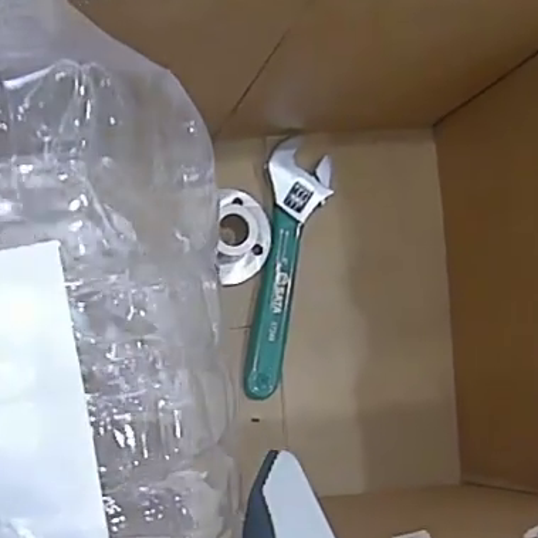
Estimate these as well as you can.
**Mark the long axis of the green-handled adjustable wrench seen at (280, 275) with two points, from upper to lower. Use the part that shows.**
(309, 139) and (253, 398)

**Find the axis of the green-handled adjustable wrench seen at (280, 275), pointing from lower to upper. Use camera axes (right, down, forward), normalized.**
x=0.18, y=-0.95, z=0.24

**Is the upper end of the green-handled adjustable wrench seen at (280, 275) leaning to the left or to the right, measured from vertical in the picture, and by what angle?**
to the right by 12°

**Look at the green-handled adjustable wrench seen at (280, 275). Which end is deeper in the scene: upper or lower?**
the upper end

